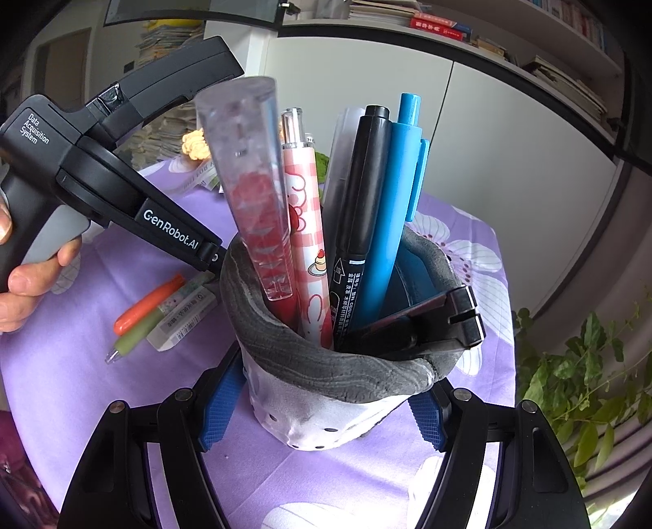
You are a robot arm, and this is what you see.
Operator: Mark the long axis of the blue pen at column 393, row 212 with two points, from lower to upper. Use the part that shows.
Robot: column 362, row 330 and column 415, row 94
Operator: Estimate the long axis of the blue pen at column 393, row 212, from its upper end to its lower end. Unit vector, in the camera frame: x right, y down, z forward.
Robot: x=-0.13, y=0.88, z=0.45
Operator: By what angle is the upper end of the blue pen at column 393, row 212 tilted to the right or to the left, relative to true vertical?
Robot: 6° left
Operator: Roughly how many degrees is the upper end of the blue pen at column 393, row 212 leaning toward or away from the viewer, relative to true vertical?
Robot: 11° away
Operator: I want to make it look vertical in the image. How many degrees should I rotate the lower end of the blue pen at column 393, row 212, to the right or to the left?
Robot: turn it 13° right
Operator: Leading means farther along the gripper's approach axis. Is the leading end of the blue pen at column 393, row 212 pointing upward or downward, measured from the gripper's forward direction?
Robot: down
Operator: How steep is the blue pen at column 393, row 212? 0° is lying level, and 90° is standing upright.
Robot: 77°
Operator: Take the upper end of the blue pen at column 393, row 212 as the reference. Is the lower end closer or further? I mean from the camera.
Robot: further
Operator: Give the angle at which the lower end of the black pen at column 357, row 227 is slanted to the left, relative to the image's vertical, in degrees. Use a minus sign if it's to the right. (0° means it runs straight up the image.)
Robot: 10
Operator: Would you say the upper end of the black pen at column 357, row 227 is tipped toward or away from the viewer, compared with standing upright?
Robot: away
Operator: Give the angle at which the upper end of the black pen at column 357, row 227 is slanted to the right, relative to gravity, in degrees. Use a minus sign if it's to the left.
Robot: -6
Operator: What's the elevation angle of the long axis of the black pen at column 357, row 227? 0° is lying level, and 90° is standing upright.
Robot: 73°
